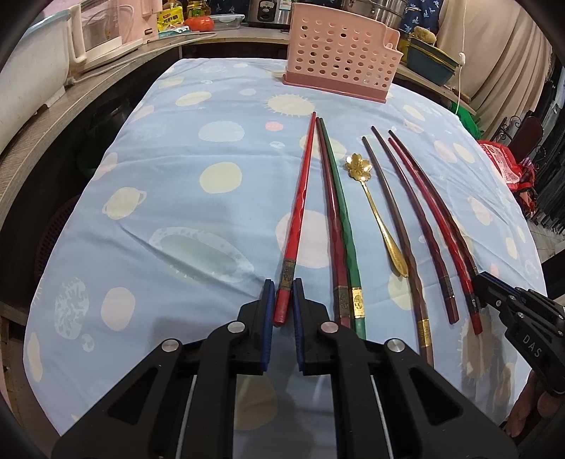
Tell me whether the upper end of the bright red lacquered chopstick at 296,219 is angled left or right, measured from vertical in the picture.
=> Right
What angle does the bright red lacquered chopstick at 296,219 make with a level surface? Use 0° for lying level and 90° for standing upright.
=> 1 deg
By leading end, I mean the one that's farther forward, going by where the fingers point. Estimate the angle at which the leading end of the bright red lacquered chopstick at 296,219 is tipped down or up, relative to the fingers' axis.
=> 41 deg up
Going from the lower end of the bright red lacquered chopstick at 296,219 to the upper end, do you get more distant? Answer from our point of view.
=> Yes
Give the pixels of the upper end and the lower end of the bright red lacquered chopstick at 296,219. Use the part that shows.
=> 314,112 and 277,326
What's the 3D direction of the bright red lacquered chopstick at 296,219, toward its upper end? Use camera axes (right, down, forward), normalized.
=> (0.17, -0.82, 0.55)
